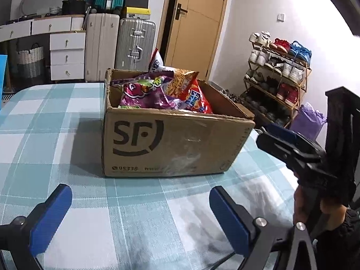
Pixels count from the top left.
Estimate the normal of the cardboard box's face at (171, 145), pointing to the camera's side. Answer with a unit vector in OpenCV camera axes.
(0.32, 0.61, -0.73)

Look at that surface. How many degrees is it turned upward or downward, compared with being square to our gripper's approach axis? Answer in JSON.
{"direction": "down", "degrees": 24}

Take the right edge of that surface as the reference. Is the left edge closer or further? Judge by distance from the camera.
closer

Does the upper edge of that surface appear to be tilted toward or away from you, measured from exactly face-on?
toward

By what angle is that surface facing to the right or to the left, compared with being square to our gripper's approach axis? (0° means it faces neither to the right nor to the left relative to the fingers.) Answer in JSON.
{"direction": "right", "degrees": 9}

